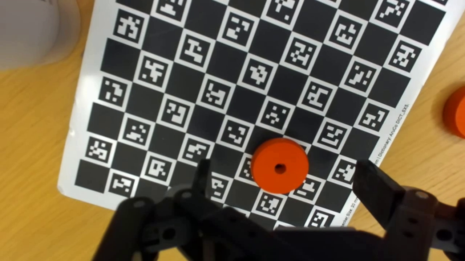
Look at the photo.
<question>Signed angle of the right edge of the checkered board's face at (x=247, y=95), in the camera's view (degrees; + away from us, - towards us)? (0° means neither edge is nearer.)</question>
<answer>4</answer>
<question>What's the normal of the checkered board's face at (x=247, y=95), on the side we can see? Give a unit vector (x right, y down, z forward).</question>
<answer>[0.01, 0.26, -0.96]</answer>
